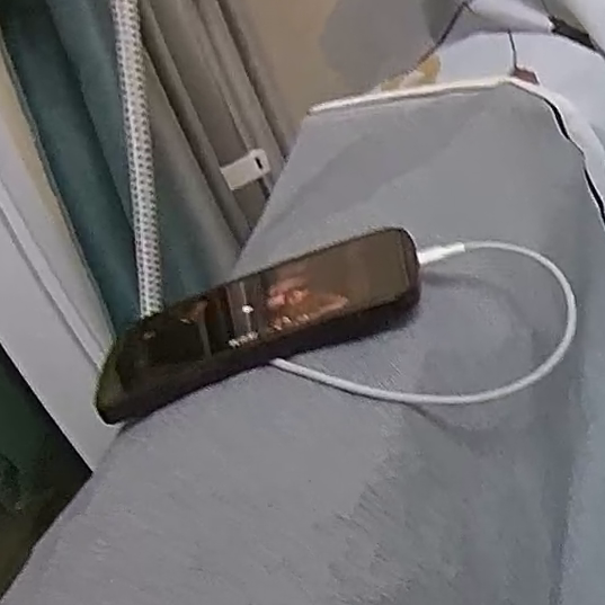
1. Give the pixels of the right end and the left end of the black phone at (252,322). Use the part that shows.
(419,259) and (92,397)
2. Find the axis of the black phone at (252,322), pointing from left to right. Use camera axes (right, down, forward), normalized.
x=0.94, y=-0.32, z=-0.09
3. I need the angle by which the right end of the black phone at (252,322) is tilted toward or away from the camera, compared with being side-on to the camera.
9° toward the camera.
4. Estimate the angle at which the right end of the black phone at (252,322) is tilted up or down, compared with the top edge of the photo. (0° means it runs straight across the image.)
23° up.
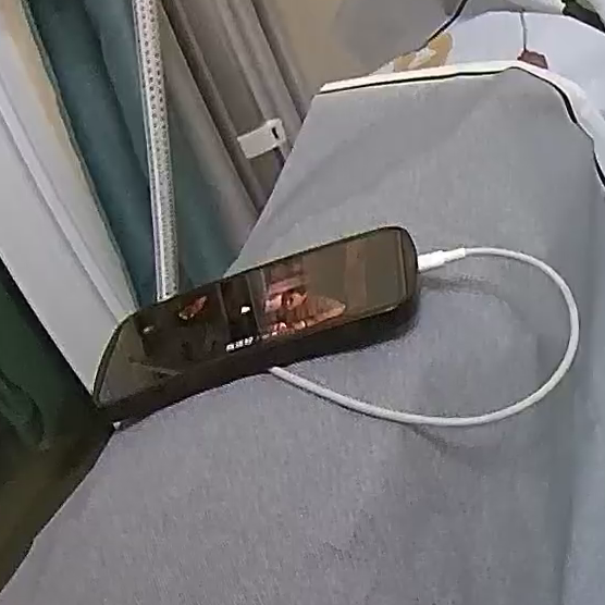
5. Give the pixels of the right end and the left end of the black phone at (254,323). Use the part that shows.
(422,273) and (91,383)
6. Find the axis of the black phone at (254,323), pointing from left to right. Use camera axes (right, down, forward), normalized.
x=0.94, y=-0.25, z=-0.22
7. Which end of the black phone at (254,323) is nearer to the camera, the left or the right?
The right end.
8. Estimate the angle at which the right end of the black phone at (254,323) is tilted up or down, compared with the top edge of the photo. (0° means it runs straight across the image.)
18° up.
